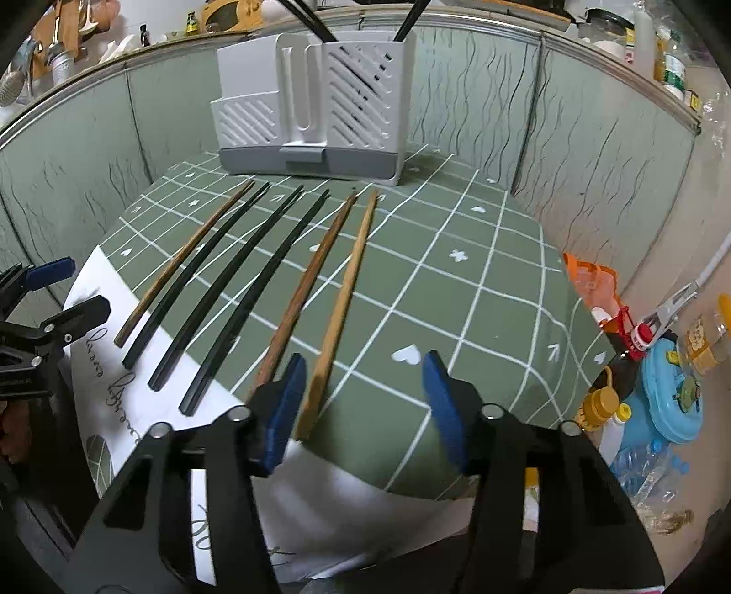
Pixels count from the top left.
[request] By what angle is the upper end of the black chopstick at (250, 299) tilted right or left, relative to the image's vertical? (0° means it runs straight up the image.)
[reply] 33 deg right
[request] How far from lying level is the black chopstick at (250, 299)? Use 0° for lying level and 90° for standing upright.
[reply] 1 deg
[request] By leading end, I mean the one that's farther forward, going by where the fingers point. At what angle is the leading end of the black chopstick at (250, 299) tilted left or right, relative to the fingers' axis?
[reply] 18 deg right
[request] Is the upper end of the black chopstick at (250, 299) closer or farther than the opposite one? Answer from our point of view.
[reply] farther
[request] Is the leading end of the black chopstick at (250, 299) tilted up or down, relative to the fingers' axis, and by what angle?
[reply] 33 deg up
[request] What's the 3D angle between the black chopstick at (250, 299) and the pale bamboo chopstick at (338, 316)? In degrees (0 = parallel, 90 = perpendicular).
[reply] 4 deg
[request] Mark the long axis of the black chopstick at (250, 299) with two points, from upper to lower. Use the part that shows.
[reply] (328, 190) and (184, 415)
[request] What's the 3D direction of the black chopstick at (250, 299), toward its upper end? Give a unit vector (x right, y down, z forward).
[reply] [0.25, -0.73, 0.64]
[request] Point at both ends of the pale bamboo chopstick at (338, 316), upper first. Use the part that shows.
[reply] (376, 192) and (301, 441)
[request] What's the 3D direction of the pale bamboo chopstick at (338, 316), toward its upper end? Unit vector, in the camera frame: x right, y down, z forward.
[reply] [0.18, -0.74, 0.65]
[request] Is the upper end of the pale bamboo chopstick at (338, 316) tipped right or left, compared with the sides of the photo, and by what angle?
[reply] 17 deg right
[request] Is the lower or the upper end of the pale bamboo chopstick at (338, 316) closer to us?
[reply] lower
